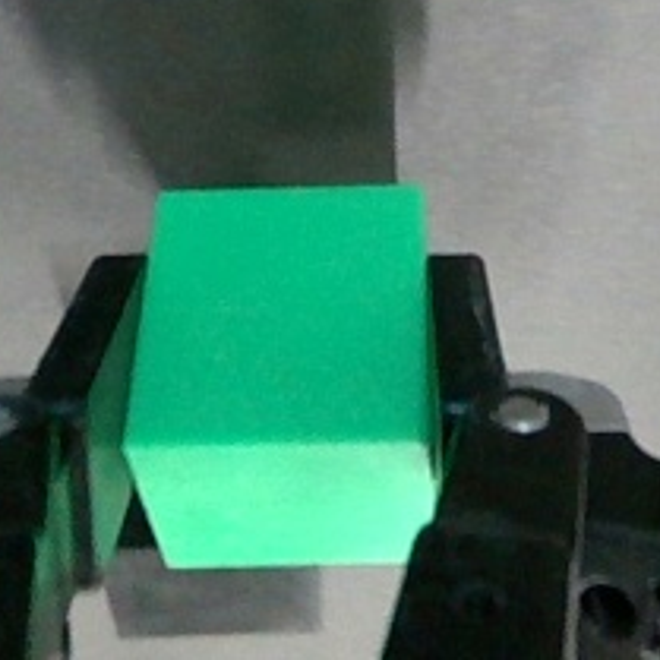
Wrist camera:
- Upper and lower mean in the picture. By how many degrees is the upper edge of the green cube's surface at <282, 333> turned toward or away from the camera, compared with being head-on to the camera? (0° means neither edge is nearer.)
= Away from the camera by 30°.
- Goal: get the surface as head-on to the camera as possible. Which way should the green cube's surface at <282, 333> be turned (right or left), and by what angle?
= Turn it right by 5°.
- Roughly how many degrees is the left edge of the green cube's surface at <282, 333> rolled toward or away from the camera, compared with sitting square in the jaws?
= 0°.
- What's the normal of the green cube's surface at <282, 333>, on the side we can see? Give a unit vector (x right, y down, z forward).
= (-0.04, -0.50, -0.87)
